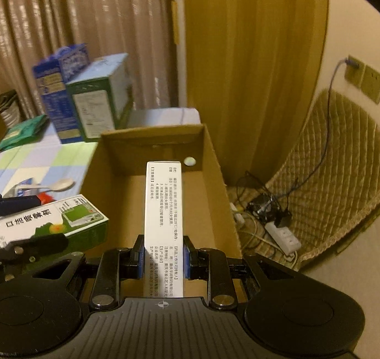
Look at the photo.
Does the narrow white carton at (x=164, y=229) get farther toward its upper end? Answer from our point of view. yes
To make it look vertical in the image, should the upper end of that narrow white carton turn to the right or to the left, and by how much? 0 degrees
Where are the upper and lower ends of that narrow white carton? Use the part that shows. (x=164, y=161) and (x=164, y=297)
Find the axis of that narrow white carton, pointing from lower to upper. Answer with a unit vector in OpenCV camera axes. (-0.05, -0.91, 0.41)
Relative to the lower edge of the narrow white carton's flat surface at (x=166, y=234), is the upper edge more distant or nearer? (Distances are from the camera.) more distant
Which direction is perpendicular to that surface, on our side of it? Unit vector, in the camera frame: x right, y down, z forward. (0.16, -0.41, -0.90)
